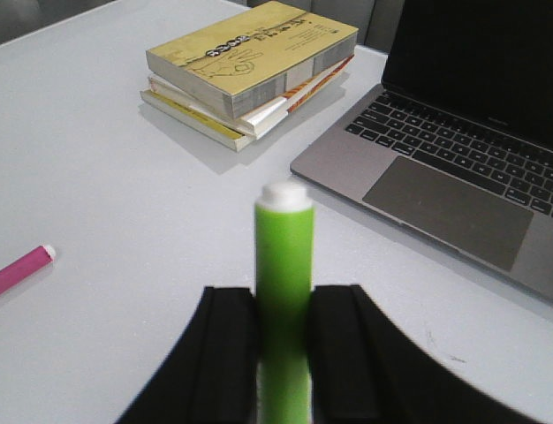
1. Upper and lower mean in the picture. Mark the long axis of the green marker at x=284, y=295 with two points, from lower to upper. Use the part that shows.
x=286, y=423 and x=281, y=182
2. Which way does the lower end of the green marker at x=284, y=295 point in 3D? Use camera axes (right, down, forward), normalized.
x=0.02, y=0.94, z=0.33
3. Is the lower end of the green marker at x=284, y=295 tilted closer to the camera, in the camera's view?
No.
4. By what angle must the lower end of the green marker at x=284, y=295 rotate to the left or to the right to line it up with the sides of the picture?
Turn it 1° left.
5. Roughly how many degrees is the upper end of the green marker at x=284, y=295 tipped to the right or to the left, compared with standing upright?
4° left.
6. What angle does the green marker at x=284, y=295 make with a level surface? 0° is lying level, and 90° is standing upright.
62°.
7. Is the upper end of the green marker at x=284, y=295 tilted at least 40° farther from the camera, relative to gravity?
No.
